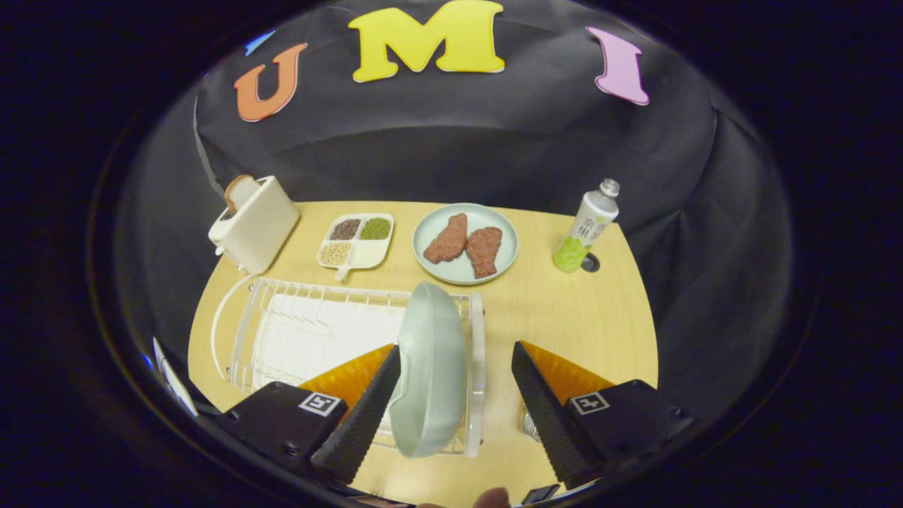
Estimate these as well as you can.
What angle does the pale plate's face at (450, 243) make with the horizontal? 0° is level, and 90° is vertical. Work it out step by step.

Normal (right, down, forward): (-0.04, -0.62, -0.78)
Up: (-0.01, -0.65, -0.76)
Result: 3 degrees

